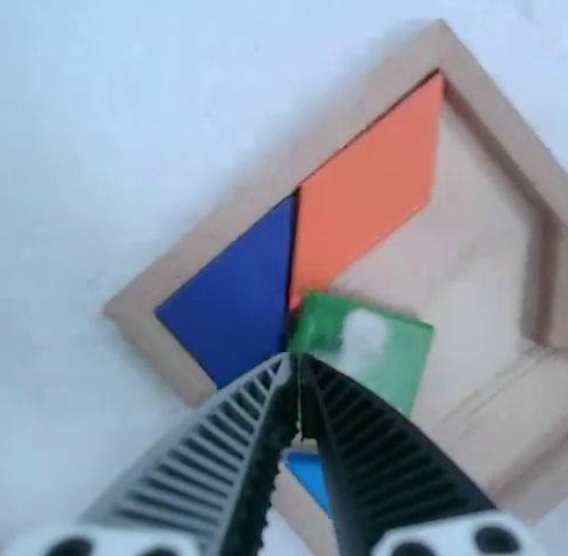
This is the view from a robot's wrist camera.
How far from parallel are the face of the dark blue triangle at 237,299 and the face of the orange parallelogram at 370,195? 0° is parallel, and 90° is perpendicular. 2 degrees
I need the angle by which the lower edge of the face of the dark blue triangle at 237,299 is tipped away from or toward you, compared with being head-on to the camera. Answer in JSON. {"direction": "away", "degrees": 5}
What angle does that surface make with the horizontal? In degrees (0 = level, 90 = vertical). 4 degrees
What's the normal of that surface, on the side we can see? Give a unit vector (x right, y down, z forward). [0.00, 0.04, -1.00]
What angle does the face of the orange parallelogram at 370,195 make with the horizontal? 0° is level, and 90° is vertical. 6 degrees
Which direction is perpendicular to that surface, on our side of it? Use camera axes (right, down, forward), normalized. [0.03, 0.05, -1.00]
